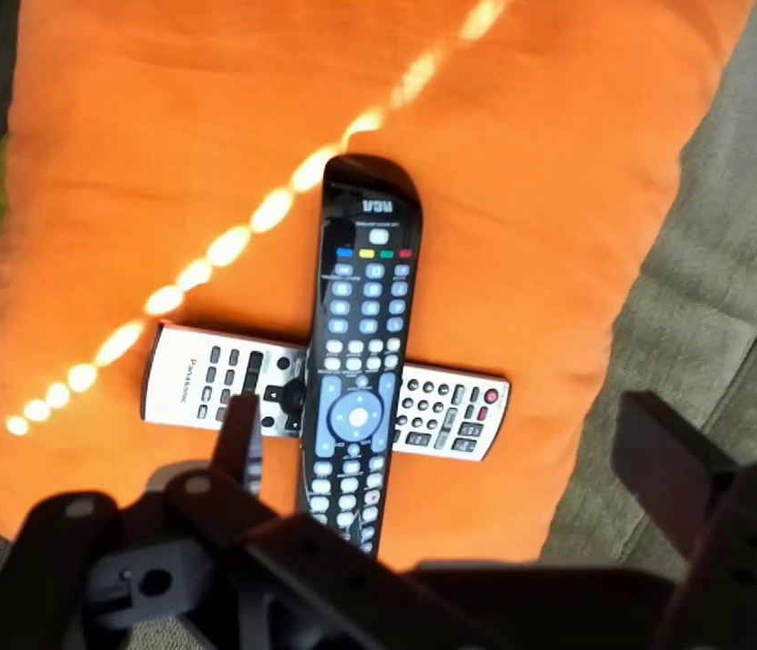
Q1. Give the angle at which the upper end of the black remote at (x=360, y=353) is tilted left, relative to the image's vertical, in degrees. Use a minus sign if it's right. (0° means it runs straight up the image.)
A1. -6

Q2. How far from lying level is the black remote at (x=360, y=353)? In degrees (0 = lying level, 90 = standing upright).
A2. 7 degrees.

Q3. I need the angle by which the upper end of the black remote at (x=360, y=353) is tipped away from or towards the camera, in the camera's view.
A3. Towards by 14 degrees.

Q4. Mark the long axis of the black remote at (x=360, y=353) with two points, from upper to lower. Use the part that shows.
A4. (x=382, y=157) and (x=338, y=552)

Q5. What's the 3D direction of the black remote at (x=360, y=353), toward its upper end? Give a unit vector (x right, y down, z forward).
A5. (0.11, -0.98, -0.17)

